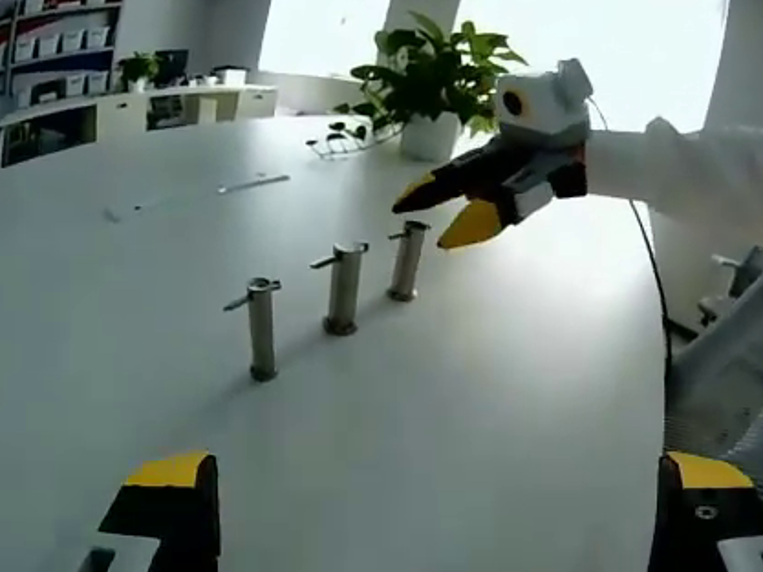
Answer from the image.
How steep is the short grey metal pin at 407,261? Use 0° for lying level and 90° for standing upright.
85 degrees
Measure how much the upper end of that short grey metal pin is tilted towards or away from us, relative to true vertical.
5 degrees away from us
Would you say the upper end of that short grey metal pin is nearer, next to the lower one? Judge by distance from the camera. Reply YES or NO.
YES
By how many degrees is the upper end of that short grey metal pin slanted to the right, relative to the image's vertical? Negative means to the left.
11
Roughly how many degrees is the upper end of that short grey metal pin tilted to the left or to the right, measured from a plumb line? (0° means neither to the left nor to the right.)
1 degree to the left
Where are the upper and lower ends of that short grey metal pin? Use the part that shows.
416,220 and 399,301
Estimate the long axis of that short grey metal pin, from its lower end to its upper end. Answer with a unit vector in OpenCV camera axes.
(0.15, -0.90, -0.42)
